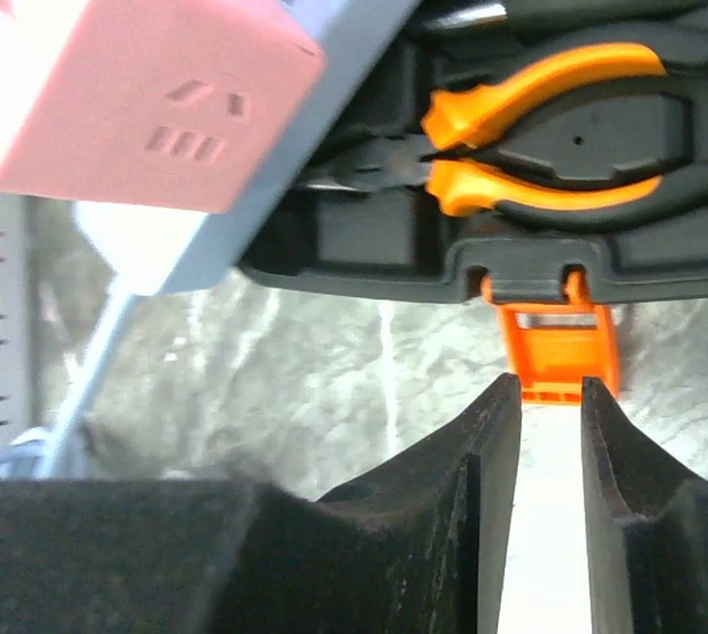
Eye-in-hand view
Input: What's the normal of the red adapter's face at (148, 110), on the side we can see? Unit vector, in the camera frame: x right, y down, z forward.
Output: [0.57, 0.71, -0.42]
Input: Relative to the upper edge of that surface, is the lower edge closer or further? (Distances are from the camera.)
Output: Further
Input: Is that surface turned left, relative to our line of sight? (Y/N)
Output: N
